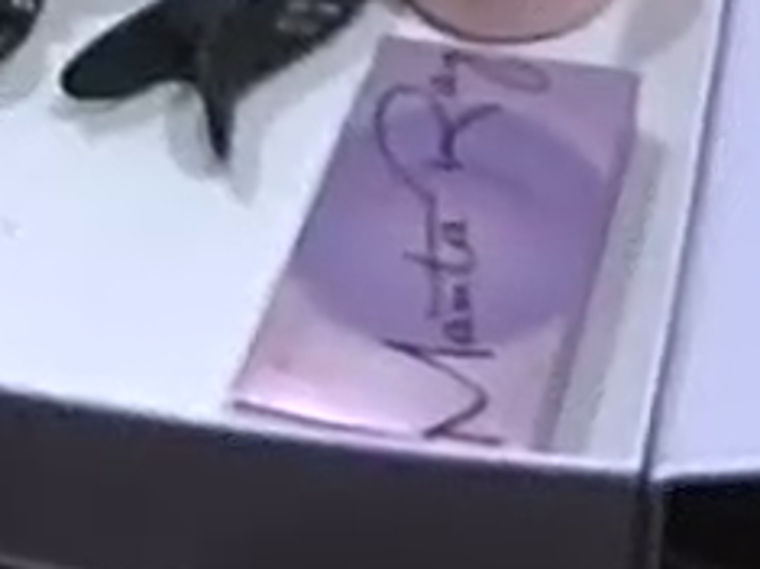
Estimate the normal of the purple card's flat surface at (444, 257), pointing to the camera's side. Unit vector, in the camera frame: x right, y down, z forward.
[-0.09, -0.61, -0.78]
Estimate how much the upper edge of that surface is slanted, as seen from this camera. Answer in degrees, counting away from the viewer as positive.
39
